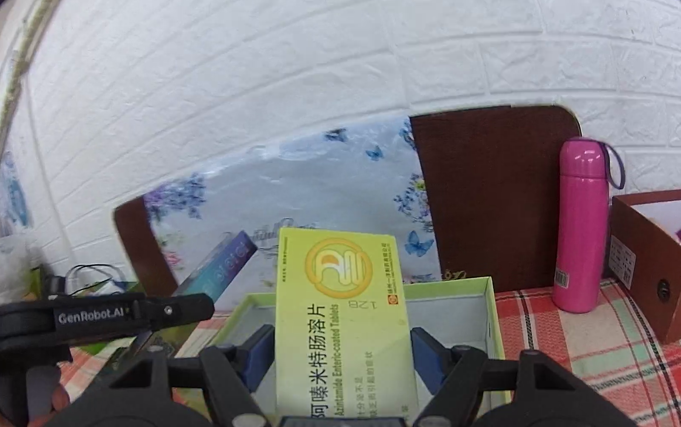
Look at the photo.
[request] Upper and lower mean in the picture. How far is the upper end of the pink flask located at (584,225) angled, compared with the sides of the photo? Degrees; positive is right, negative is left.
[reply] 3
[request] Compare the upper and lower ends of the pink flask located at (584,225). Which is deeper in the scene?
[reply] the lower end
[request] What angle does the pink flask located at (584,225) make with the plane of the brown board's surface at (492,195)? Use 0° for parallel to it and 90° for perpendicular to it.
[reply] 10 degrees
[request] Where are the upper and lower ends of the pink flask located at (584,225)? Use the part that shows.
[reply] (583,137) and (573,313)
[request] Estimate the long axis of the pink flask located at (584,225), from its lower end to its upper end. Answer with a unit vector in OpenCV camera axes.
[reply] x=-0.09, y=-0.99, z=-0.13
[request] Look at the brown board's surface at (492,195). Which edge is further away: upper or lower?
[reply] the lower edge
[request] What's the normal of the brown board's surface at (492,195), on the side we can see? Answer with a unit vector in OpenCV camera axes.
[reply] x=-0.28, y=0.31, z=-0.91
